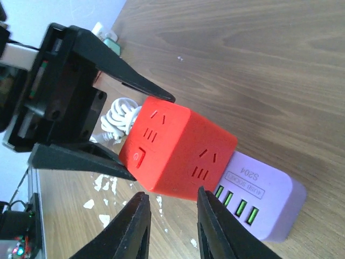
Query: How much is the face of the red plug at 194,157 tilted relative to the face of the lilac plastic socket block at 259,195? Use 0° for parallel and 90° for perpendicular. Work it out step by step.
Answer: Normal (right, down, forward): (0.55, 0.26, -0.79)
Other normal: (-0.67, -0.35, -0.65)
Result: 87°
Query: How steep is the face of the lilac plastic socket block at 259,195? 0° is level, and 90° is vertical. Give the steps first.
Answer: Normal (right, down, forward): (-0.67, -0.35, -0.65)
Up: (-0.68, -0.36, -0.64)
Result: 1°
